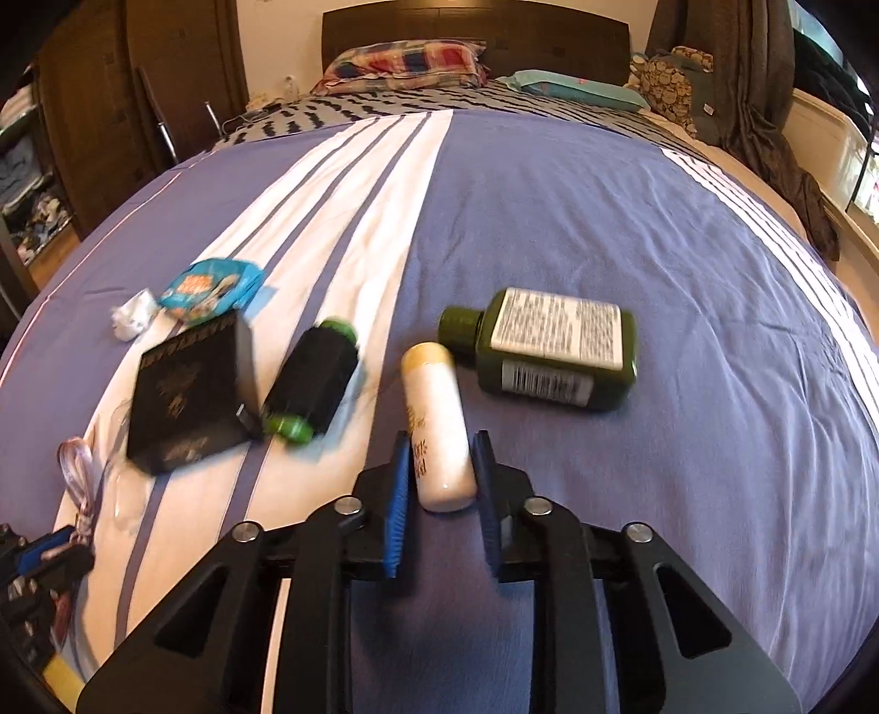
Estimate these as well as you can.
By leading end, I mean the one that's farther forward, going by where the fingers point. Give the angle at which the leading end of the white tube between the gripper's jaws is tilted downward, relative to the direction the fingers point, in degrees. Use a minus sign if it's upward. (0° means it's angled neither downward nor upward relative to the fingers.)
-34
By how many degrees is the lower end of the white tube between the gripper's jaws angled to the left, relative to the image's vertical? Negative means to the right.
-9
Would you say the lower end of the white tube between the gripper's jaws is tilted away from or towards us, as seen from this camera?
towards us
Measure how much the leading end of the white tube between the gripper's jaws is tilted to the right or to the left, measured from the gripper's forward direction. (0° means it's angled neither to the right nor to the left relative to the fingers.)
to the left by 10 degrees
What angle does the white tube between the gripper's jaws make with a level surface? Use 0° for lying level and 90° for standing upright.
2 degrees
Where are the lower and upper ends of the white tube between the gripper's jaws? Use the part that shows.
(450,512) and (423,342)
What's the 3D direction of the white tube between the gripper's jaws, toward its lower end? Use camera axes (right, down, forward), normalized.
x=0.14, y=0.73, z=-0.66
